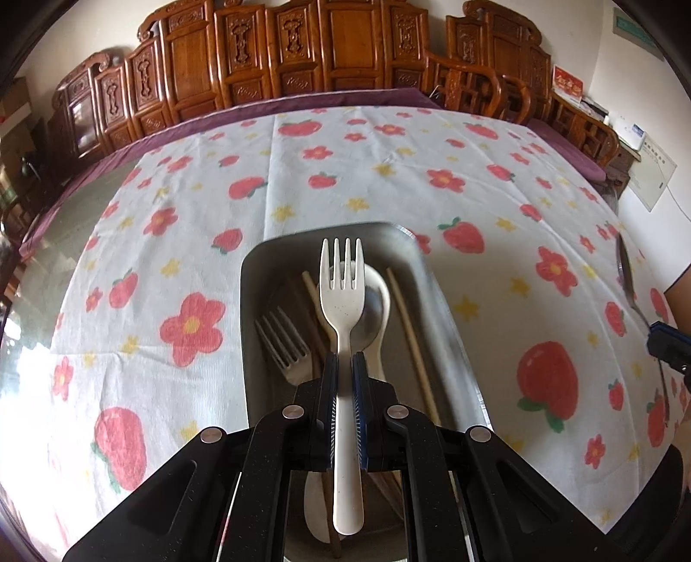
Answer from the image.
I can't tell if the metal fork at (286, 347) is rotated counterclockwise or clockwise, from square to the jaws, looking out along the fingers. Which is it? Counterclockwise
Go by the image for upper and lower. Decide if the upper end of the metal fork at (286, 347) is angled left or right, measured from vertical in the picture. Left
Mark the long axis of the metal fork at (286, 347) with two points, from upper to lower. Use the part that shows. (269, 311) and (304, 382)
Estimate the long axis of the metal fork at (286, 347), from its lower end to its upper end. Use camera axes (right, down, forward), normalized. [-0.46, -0.87, 0.19]
